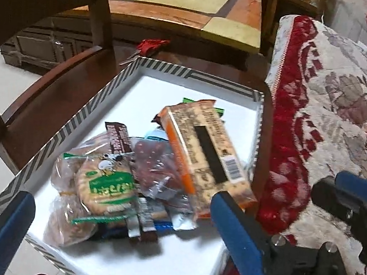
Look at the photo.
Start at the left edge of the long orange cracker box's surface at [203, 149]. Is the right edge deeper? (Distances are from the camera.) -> Yes.
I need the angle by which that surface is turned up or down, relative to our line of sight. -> Up by 28 deg.
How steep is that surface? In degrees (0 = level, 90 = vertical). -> 11 deg.
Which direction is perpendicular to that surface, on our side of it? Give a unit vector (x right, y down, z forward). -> (0.19, -0.50, -0.85)
